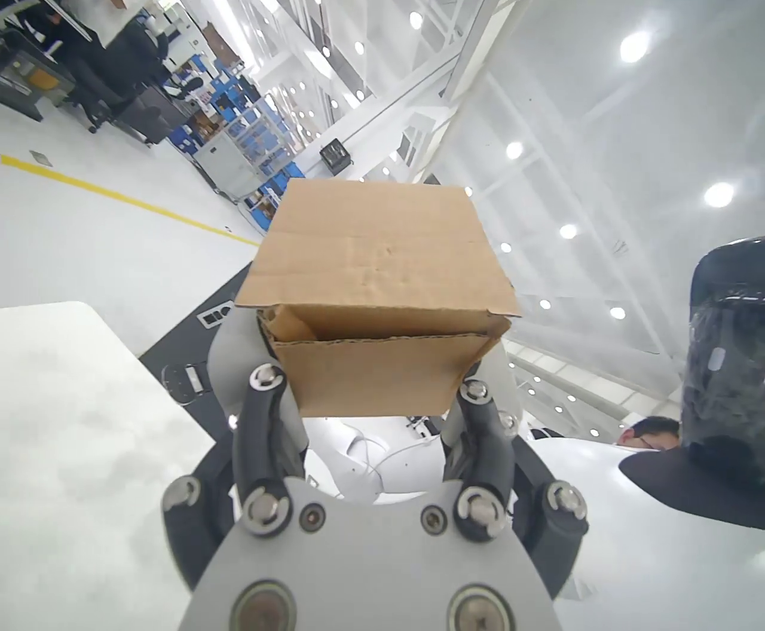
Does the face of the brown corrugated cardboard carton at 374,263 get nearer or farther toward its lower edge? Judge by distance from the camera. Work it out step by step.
Normal (right, down, forward): [0.06, -0.61, -0.79]
Result: Nearer.
